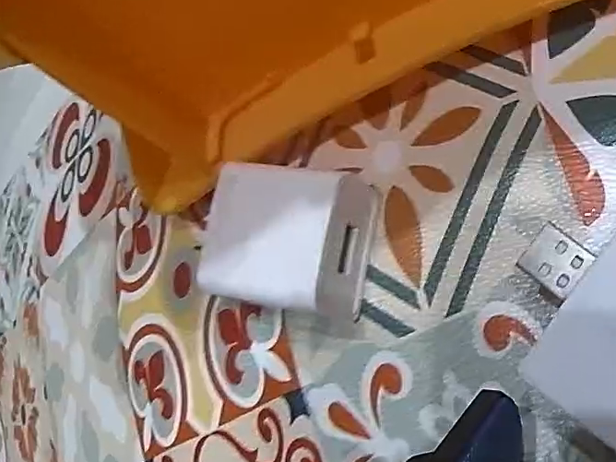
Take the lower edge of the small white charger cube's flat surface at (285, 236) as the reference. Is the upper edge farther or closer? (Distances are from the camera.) farther
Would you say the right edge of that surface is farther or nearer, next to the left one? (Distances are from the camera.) nearer
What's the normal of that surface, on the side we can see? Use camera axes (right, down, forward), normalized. [-0.59, -0.25, -0.77]
